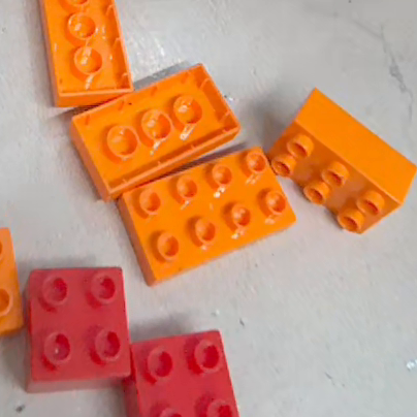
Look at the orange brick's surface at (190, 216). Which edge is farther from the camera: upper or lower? the upper edge
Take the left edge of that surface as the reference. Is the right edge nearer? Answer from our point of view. no
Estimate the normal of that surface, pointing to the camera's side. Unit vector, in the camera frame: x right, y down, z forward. [0.29, -0.38, -0.88]
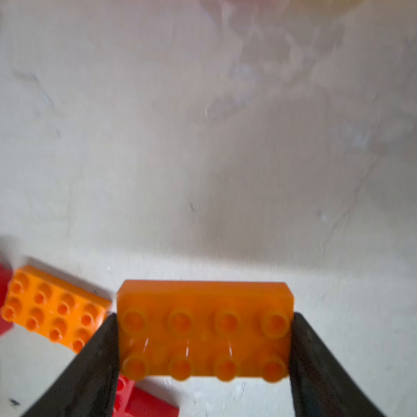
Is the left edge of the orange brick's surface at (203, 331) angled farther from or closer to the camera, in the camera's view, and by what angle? 3 degrees farther from the camera
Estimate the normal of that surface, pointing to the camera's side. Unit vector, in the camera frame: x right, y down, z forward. [-0.02, 0.08, -1.00]
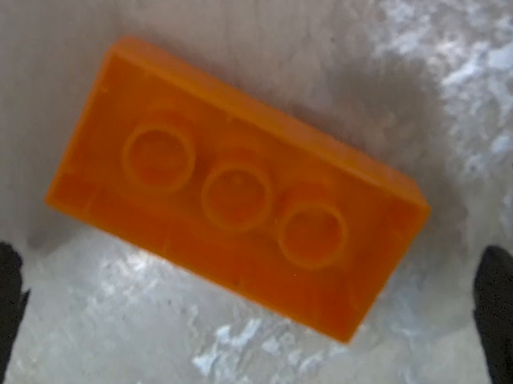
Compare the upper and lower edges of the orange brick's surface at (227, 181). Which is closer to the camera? the upper edge
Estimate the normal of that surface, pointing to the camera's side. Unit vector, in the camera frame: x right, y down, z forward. [0.01, 0.50, -0.86]
